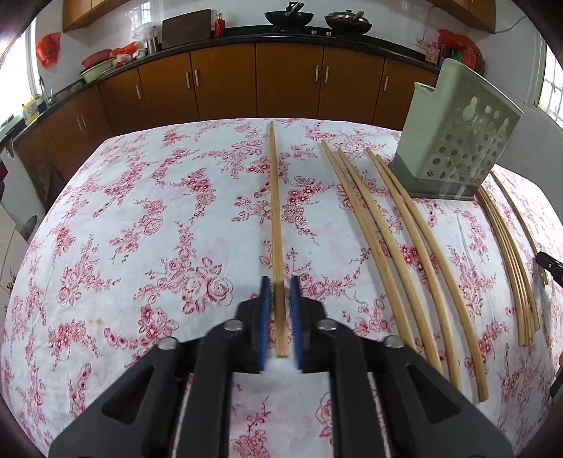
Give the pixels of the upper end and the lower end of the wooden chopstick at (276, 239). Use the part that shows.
(272, 121) and (282, 357)
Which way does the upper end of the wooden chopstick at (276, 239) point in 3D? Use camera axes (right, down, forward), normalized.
(-0.05, -0.78, 0.63)
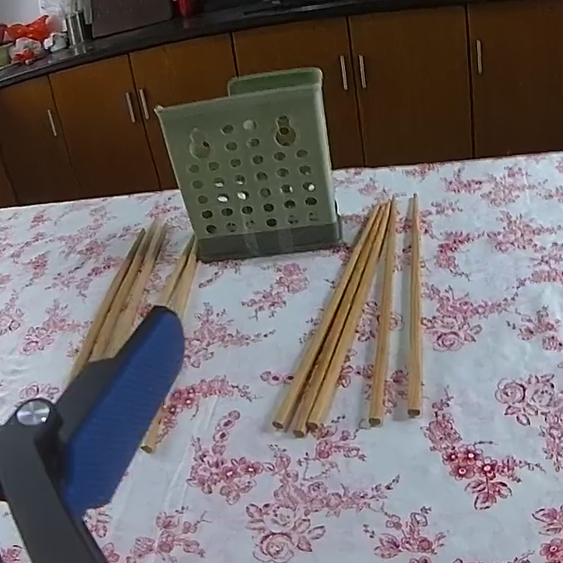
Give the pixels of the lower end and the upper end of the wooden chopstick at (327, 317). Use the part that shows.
(277, 428) and (376, 204)
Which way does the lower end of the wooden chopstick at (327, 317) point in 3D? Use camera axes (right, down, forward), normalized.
(-0.37, 0.60, -0.71)
